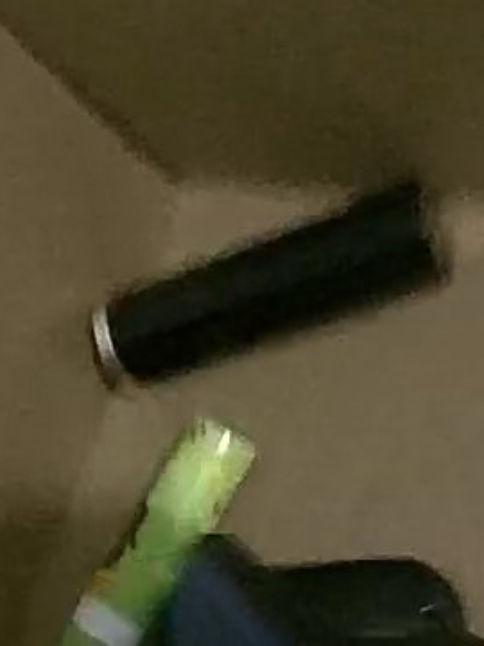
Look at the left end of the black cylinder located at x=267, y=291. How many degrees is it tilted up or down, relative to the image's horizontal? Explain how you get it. Ends: left x=96, y=354; right x=436, y=226
Result: 21° down.
